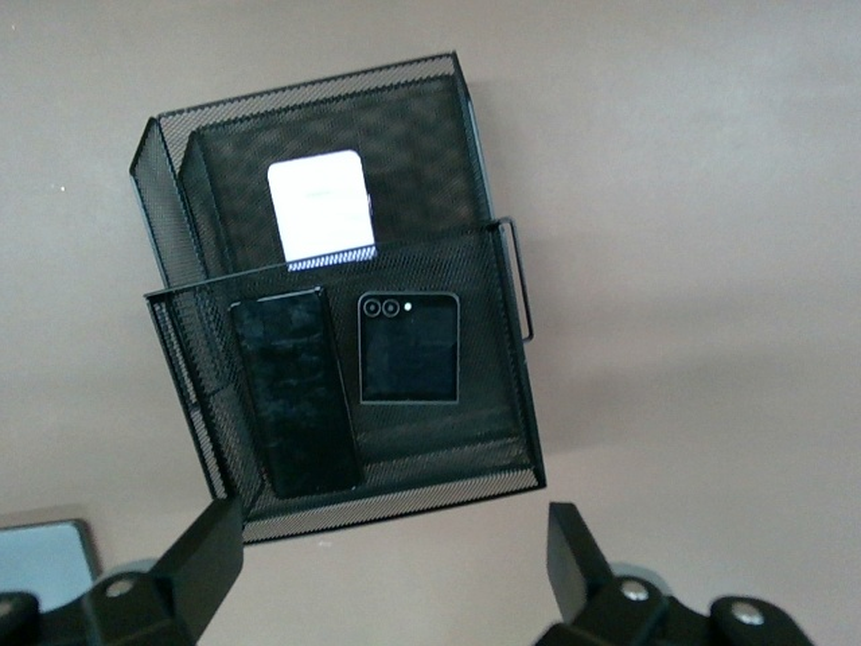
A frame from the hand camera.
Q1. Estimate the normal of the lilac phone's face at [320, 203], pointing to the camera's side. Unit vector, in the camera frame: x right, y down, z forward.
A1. (0.00, 0.17, -0.99)

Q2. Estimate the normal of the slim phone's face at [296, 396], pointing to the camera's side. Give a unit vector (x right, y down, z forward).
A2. (-0.01, 0.20, -0.98)

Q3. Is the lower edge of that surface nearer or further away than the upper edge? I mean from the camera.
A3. further away

